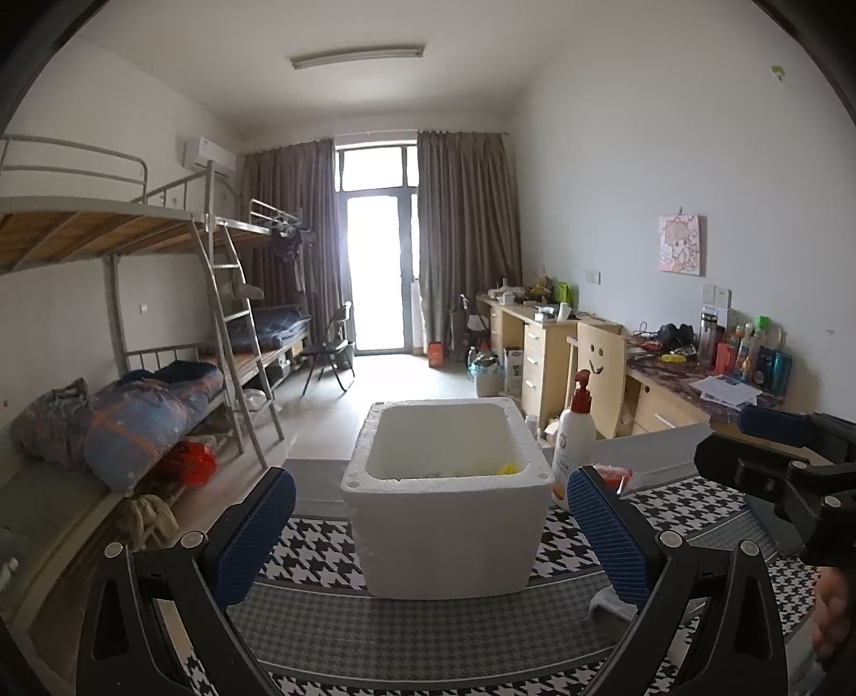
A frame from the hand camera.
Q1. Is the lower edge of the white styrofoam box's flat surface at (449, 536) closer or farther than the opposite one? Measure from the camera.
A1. Farther

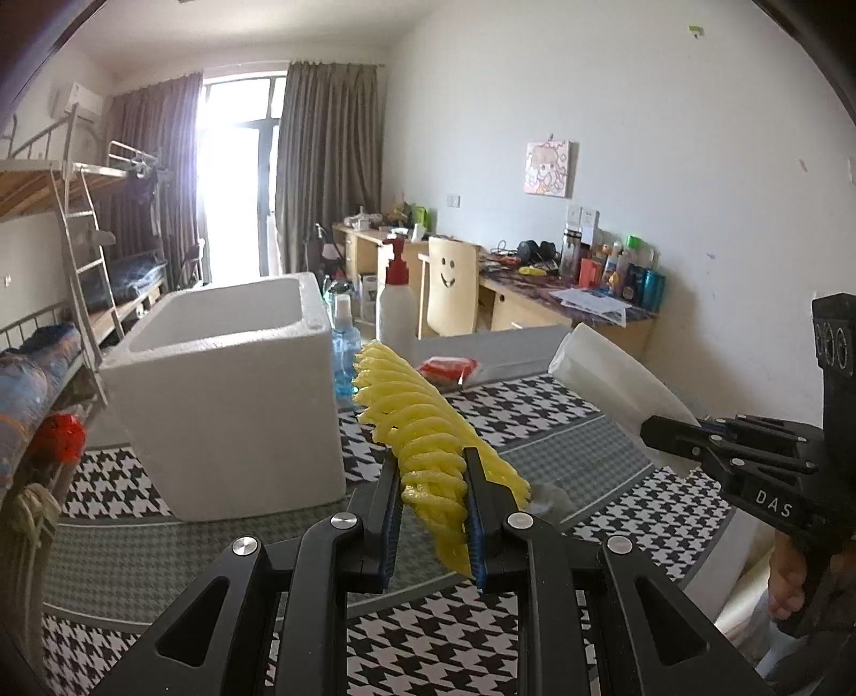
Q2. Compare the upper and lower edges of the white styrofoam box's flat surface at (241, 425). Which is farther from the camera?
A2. Lower

